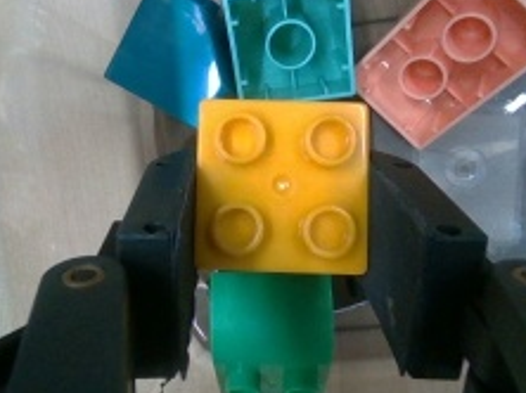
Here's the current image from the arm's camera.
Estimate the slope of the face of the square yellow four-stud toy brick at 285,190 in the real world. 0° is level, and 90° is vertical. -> 7°
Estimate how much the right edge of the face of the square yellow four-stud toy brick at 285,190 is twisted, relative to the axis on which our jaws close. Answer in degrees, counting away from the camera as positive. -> -4
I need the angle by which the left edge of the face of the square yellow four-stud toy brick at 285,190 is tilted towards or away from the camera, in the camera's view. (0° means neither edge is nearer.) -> 3° towards the camera
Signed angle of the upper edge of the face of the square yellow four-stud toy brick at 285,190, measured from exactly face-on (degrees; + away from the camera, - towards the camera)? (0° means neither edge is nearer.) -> -1
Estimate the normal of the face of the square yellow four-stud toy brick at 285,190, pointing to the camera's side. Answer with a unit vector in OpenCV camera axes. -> (0.01, 0.02, -1.00)
